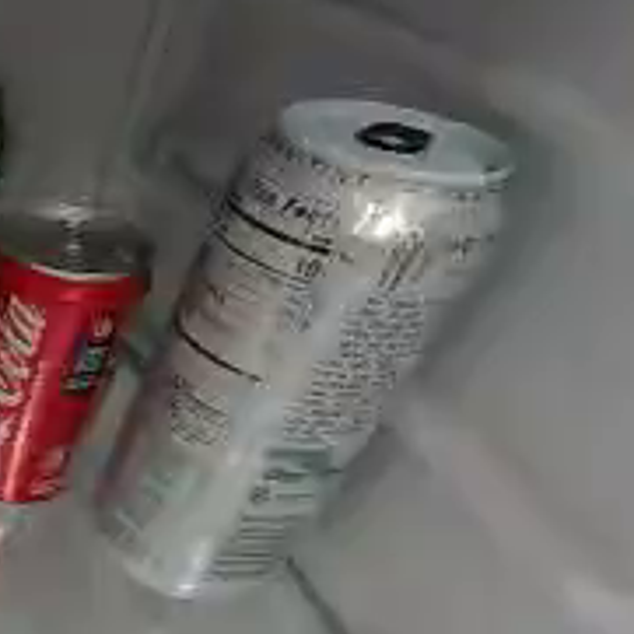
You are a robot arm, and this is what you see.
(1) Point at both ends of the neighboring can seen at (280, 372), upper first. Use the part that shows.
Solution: (423, 112) and (158, 589)
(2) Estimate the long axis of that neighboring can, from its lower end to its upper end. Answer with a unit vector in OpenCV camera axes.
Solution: [0.37, -0.85, -0.37]
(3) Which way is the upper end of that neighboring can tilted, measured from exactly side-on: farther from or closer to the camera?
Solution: closer
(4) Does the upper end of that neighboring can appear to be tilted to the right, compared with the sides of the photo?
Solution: yes
